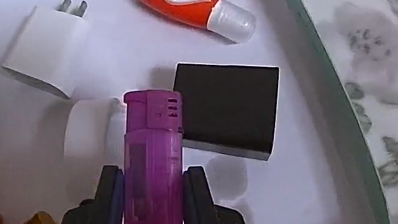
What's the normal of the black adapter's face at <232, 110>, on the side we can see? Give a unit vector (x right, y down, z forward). x=-0.14, y=-0.31, z=-0.94
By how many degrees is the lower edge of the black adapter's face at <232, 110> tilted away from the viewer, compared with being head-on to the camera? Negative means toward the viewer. -18
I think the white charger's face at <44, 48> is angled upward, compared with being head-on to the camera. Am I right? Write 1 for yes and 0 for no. 1
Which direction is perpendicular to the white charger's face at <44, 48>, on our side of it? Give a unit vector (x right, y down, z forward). x=-0.01, y=-0.27, z=-0.96
